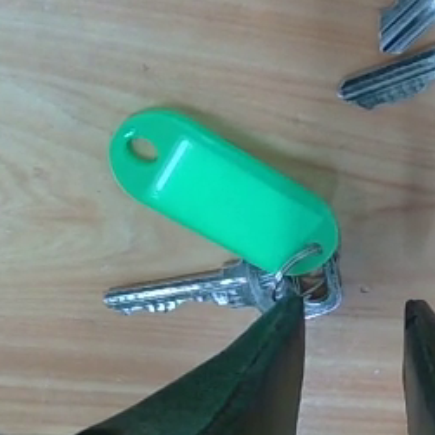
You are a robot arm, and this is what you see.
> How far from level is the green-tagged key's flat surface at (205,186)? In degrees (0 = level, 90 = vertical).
10°.
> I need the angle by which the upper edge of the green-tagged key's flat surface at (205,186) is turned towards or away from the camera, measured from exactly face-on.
Towards the camera by 24°.
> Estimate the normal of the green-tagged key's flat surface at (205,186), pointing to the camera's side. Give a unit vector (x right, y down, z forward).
(-0.17, 0.44, -0.88)
